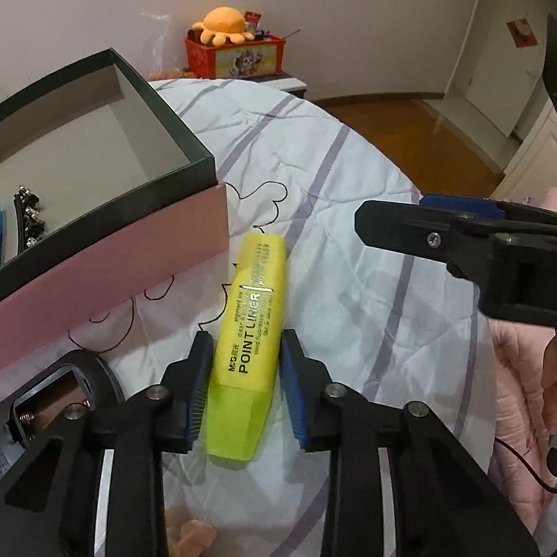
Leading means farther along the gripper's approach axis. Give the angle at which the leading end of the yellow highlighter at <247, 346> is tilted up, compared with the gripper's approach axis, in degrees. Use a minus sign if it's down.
46
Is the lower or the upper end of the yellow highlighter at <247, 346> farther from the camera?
the upper end
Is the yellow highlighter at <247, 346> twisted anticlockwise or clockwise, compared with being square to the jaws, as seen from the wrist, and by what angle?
clockwise by 13 degrees
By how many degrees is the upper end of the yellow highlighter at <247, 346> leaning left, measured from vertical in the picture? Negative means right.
-9
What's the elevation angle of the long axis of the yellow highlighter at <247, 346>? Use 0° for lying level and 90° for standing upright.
1 degree
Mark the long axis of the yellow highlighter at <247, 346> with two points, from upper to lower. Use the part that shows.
<264, 233> and <228, 458>
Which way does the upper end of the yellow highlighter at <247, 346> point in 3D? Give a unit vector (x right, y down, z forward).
x=0.10, y=-0.88, z=0.46
